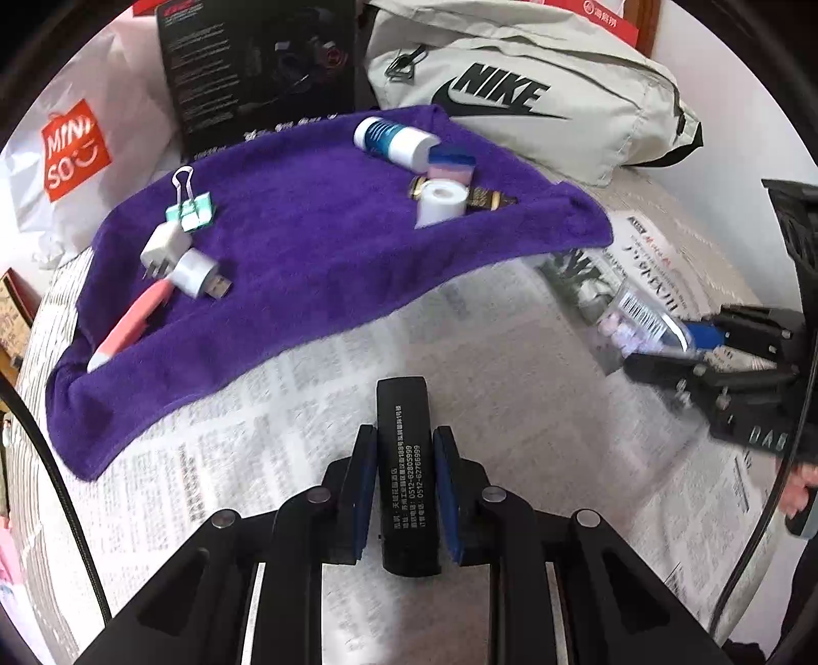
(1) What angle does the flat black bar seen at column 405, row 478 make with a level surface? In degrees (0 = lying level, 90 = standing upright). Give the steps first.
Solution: Ends: lower column 411, row 578; upper column 400, row 377
Axis, upper to lower (right, down, forward): x=0.06, y=0.85, z=-0.53
Up: x=0.07, y=-0.54, z=-0.84
Result: 0°
